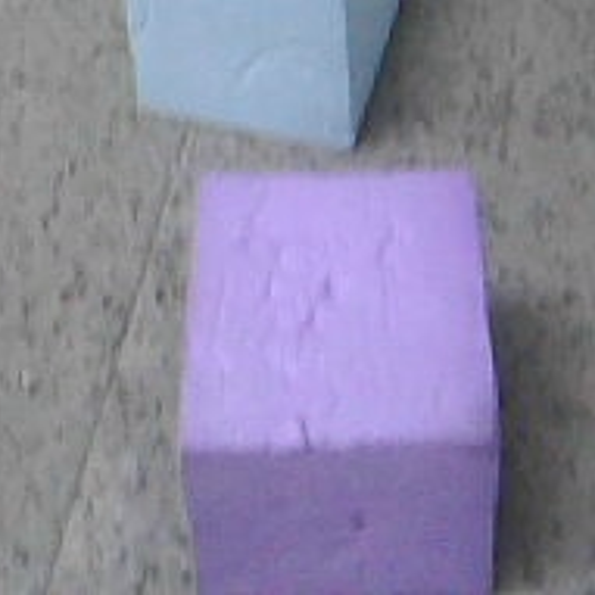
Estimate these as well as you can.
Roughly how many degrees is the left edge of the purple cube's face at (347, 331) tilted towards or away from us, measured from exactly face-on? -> 0°
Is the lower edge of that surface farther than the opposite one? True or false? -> False
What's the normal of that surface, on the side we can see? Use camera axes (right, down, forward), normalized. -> x=-0.03, y=-0.55, z=-0.83
